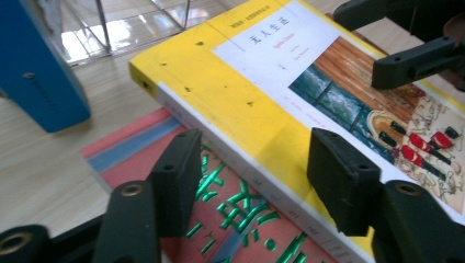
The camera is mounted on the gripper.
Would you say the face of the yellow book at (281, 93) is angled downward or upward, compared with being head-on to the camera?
Upward

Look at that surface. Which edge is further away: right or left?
The right edge

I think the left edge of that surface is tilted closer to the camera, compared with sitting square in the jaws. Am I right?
Yes

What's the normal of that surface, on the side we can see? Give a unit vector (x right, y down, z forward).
x=0.23, y=-0.51, z=-0.83

